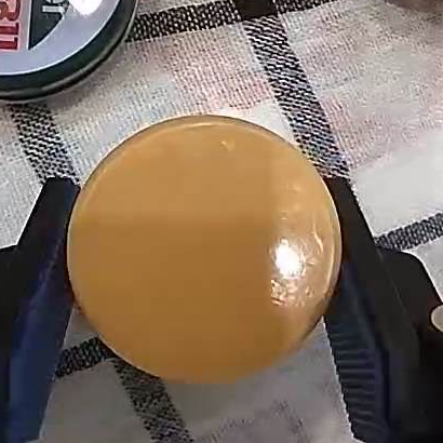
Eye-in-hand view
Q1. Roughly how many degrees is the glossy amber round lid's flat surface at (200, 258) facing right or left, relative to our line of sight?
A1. 1 deg right

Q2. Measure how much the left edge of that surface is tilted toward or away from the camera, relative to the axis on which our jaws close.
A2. 0 deg

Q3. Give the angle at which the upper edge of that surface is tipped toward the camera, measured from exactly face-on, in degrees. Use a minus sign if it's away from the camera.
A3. 7

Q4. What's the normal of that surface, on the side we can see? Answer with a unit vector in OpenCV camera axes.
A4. (0.05, 0.07, -1.00)

